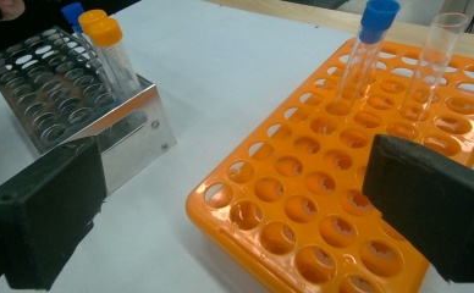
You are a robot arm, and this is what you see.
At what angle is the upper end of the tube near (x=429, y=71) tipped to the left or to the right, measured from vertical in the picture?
22 degrees to the right
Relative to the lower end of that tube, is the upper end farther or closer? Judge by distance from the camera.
Closer
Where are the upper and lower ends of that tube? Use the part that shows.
(x=453, y=13) and (x=409, y=121)
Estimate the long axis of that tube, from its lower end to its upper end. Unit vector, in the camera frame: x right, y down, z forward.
[-0.23, -0.58, -0.78]
